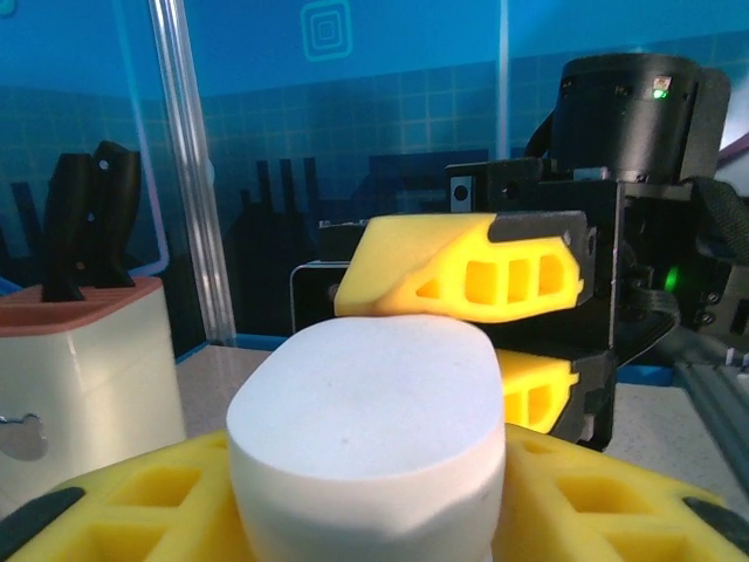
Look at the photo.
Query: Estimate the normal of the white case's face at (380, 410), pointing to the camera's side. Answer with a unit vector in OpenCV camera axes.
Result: [-0.01, -0.94, -0.34]
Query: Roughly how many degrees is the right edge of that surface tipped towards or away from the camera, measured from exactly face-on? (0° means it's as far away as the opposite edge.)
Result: 0°
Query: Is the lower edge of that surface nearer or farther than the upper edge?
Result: nearer
